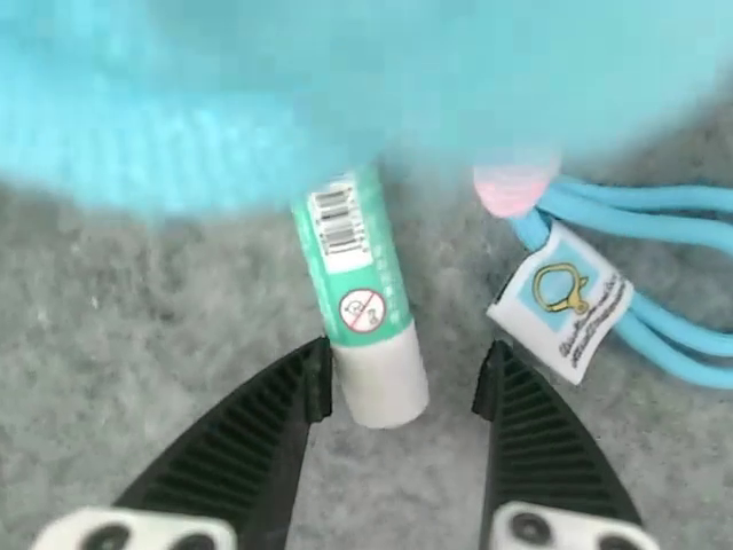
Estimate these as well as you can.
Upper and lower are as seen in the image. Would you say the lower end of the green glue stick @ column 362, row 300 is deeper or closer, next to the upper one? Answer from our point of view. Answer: Deeper
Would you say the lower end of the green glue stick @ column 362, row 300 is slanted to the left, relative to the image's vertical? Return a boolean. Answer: False
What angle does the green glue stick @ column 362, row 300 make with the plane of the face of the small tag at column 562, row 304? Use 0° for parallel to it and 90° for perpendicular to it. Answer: 1 degree
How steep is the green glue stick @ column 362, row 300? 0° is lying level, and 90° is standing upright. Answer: 4 degrees
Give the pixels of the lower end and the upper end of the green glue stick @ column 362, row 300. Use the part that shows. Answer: column 391, row 428 and column 333, row 175
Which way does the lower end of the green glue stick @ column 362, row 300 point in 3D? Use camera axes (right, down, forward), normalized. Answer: (0.21, 0.95, 0.24)
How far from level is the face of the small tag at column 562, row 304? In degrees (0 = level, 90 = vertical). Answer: 3 degrees
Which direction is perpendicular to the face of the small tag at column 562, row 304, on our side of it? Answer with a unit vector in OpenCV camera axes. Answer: (0.05, 0.26, -0.97)
